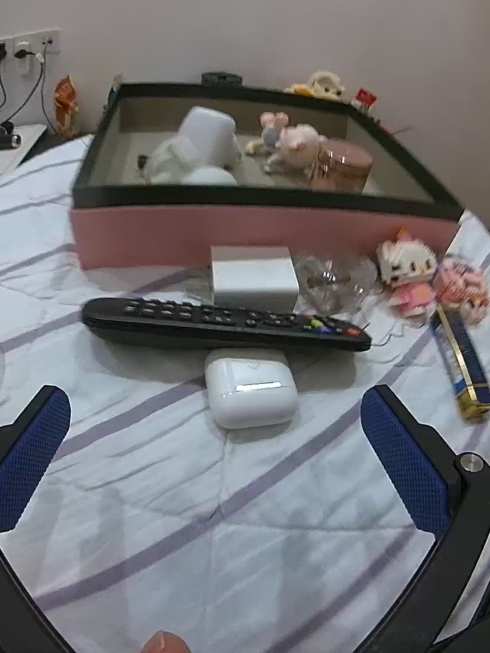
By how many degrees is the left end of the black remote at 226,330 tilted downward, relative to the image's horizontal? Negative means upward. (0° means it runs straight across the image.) -3
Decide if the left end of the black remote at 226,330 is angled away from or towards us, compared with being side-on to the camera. Towards.
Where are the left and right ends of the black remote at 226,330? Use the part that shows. 79,320 and 372,334
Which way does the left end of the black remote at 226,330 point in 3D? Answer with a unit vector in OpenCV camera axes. [-0.98, -0.05, -0.17]
